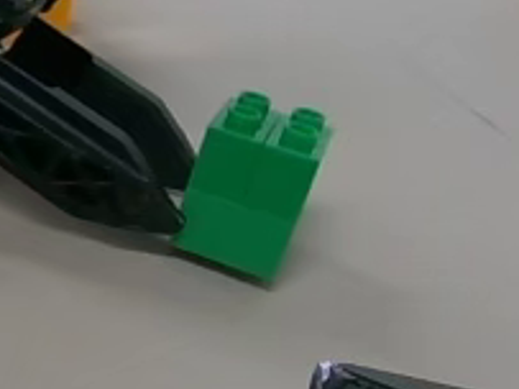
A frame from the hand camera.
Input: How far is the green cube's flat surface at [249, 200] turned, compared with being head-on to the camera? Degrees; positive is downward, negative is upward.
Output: 26
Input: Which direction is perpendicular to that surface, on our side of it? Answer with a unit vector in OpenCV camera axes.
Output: [-0.07, 0.42, -0.90]
